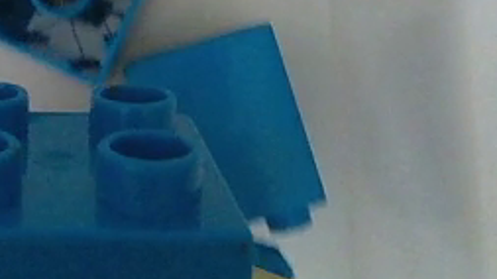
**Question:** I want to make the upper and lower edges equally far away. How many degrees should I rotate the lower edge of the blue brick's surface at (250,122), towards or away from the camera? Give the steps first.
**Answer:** Normal (right, down, forward): x=0.10, y=0.06, z=-0.99
Result: turn it 2 degrees towards the camera

